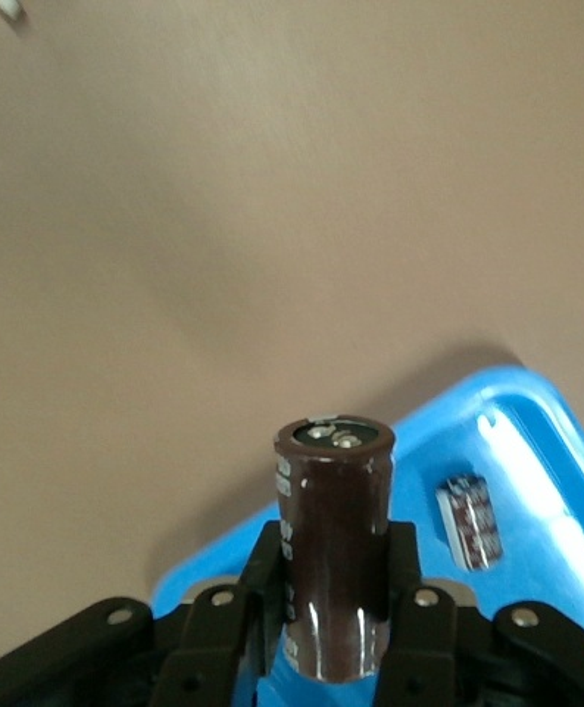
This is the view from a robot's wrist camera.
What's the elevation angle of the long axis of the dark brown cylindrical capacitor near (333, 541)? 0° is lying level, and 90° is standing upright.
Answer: 6°
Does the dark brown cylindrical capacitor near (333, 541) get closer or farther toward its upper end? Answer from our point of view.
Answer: closer
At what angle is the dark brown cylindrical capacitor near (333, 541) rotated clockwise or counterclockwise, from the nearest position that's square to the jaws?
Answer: 0°
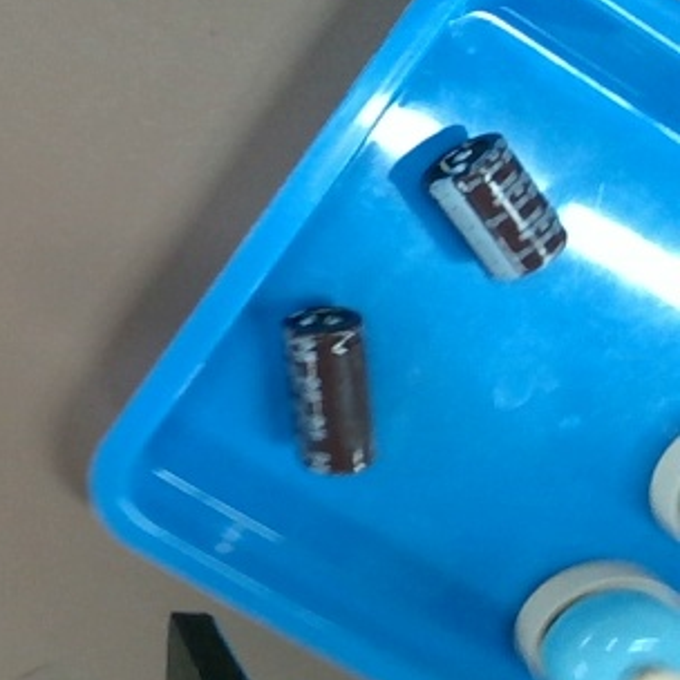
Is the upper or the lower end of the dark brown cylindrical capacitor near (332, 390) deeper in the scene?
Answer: the lower end
